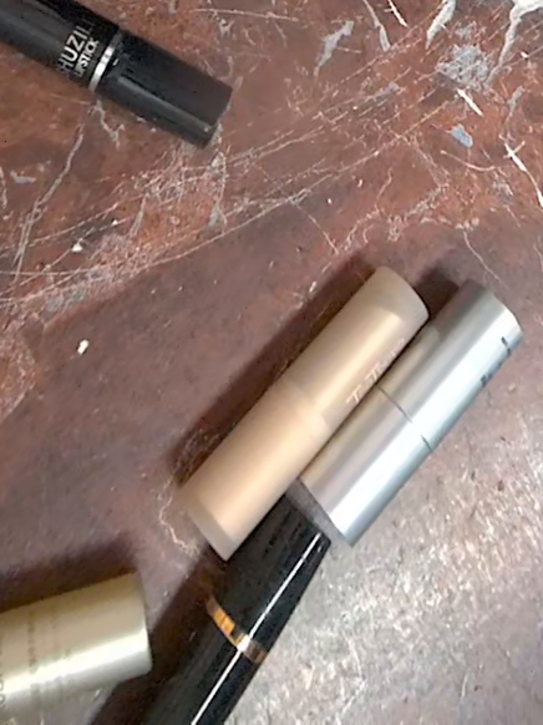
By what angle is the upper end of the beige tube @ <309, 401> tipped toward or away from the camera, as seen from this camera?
away by 5°
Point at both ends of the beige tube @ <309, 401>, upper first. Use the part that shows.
<409, 286> and <198, 528>
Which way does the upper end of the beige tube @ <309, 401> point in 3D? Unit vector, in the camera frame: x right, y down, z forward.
[0.73, -0.68, 0.08]
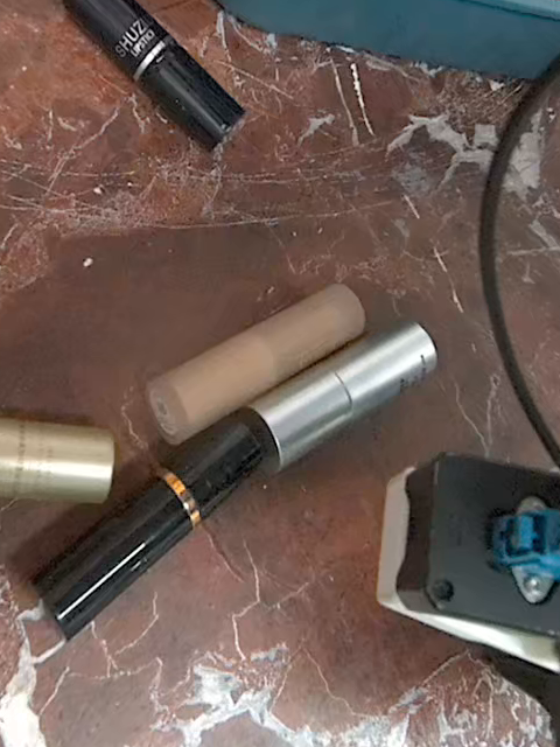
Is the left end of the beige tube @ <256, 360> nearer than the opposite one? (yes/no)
yes
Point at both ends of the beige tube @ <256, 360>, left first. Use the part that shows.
<153, 419> and <359, 301>
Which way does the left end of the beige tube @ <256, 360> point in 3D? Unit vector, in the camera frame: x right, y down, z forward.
[-0.75, 0.42, -0.51]
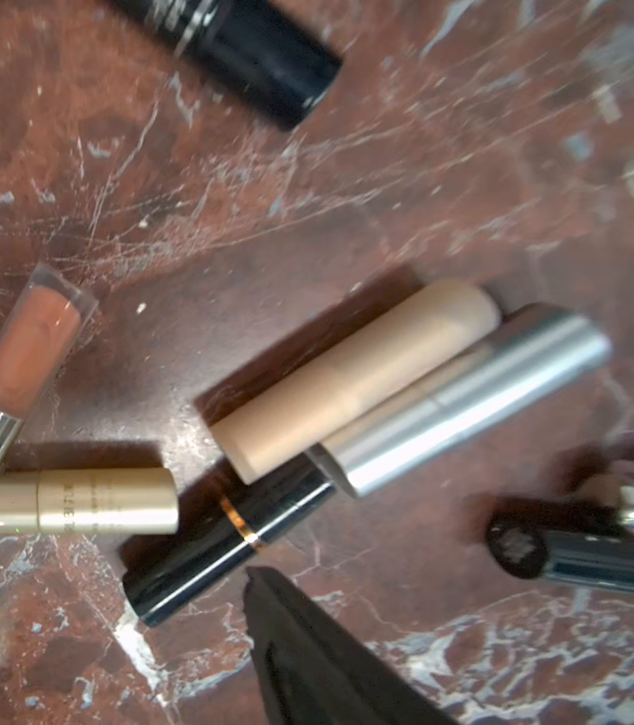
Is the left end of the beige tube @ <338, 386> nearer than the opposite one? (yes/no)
yes
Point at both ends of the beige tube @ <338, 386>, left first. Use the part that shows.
<226, 456> and <486, 294>
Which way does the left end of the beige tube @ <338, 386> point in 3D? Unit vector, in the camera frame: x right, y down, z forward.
[-0.77, 0.56, -0.30]
